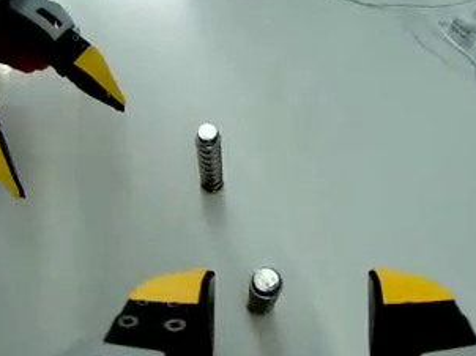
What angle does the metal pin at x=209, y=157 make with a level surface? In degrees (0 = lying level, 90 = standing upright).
89°
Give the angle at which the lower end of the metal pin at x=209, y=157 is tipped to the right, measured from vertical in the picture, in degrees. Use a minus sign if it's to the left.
5
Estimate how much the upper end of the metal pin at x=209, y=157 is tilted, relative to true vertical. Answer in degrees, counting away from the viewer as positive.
1
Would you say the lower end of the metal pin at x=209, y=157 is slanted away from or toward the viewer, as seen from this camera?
Away from the viewer
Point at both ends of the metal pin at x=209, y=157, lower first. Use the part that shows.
x=212, y=191 and x=206, y=123
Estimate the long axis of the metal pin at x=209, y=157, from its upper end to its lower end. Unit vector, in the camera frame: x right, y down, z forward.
[-0.01, 0.56, 0.83]
